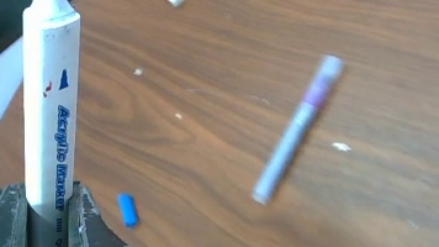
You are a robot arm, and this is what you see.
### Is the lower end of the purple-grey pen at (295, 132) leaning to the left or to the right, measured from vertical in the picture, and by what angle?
29° to the left

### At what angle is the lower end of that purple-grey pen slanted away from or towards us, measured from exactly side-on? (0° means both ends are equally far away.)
9° towards us

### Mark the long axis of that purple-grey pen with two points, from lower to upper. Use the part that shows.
(257, 202) and (336, 57)

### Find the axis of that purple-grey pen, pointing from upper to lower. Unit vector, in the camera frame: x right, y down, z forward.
(-0.45, 0.89, -0.10)

